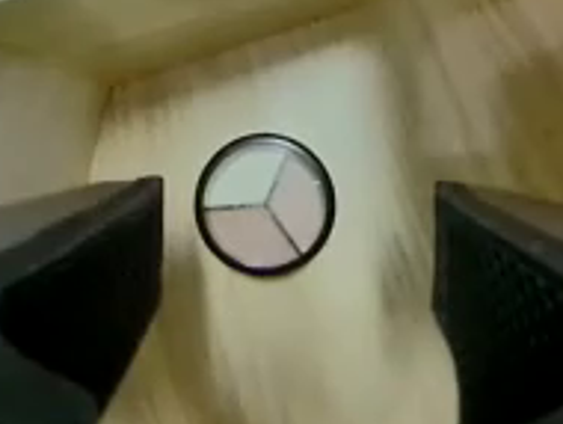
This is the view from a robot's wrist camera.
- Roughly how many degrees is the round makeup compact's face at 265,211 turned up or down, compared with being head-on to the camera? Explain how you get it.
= Normal (right, down, forward): x=-0.06, y=0.15, z=-0.99
Result: Down by 9°
